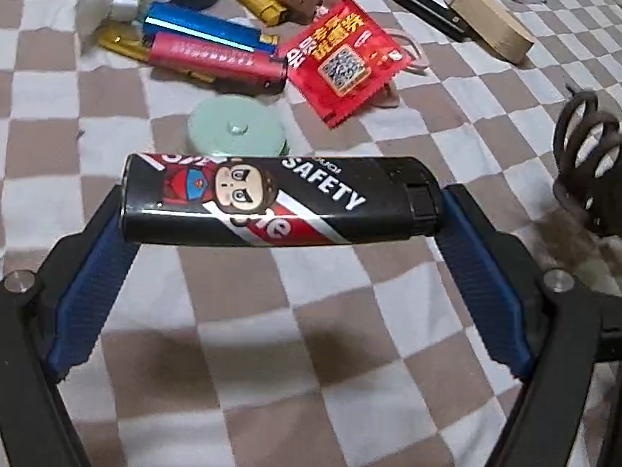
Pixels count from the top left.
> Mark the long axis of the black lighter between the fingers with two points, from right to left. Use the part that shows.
x=441, y=197 and x=121, y=197
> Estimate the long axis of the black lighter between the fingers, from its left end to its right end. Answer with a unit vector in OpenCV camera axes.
x=0.97, y=-0.02, z=0.22
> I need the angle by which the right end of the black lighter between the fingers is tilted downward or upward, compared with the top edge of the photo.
0°
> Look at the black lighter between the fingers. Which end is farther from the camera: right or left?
the right end
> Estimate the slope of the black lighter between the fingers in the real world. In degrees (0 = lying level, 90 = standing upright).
3°
